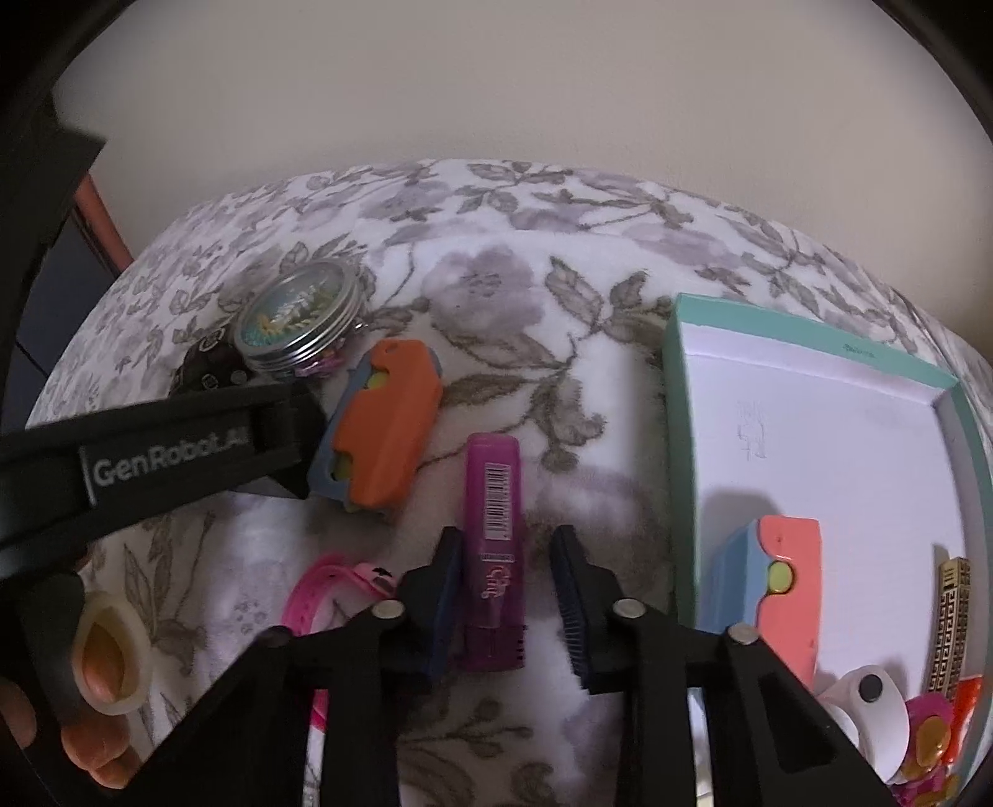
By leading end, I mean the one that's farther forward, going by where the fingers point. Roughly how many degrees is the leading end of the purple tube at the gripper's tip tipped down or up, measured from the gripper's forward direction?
49° up
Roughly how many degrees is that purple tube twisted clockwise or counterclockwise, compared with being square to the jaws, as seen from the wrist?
1° counterclockwise
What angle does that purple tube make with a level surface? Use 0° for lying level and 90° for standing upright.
2°
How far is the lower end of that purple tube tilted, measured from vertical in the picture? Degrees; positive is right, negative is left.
0
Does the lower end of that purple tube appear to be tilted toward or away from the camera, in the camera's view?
Toward the camera
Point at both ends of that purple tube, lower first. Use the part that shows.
column 494, row 671 and column 494, row 433
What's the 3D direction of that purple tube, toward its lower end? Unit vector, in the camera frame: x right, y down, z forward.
(0.00, 0.86, -0.51)
